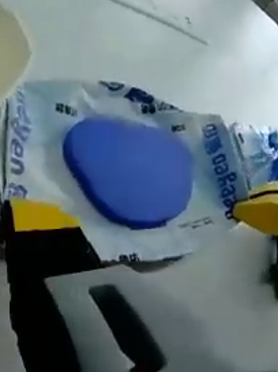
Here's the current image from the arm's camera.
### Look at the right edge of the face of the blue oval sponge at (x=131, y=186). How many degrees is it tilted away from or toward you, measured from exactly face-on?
away from me by 39°

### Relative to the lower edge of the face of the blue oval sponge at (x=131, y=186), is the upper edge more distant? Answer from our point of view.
yes

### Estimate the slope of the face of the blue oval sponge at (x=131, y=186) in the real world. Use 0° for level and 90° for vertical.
2°

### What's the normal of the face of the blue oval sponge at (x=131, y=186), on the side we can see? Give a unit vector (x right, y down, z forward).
[0.62, -0.33, -0.71]

